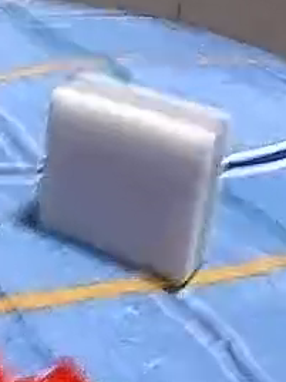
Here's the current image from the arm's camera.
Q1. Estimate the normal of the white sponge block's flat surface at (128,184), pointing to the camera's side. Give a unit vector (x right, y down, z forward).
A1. (-0.31, 0.28, -0.91)

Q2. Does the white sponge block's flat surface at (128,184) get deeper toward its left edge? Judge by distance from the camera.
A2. yes

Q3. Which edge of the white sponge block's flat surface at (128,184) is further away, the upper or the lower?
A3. lower

